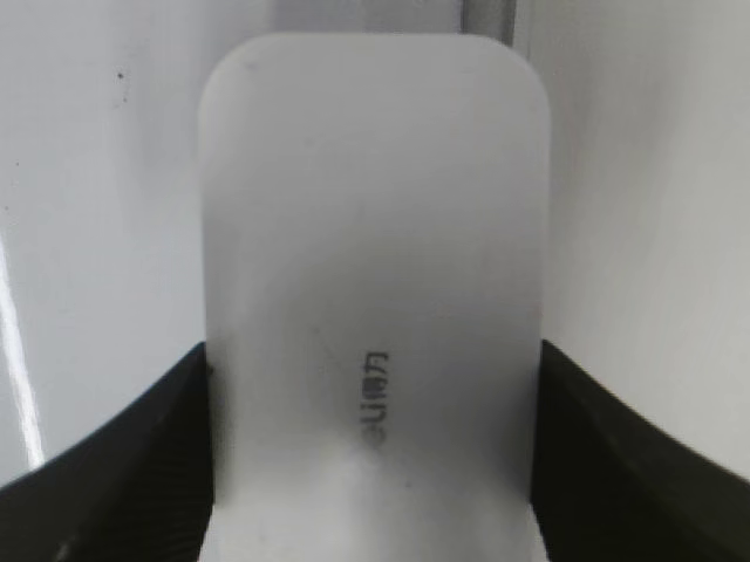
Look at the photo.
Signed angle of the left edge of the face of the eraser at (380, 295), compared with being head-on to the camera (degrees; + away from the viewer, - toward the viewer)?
0
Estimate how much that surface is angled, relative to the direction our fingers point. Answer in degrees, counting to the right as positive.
-2
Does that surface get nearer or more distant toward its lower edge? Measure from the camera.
More distant.
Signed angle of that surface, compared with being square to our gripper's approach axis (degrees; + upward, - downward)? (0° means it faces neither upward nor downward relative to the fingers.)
19
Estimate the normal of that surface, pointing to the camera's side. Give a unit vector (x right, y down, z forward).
x=0.00, y=0.14, z=-0.99
